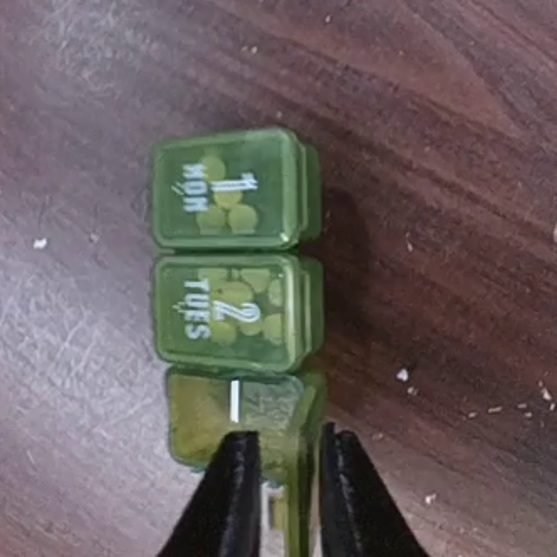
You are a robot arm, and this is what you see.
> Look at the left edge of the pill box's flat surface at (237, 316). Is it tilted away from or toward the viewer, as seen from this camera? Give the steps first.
Normal (right, down, forward): x=-0.33, y=-0.02, z=-0.94
Result: away
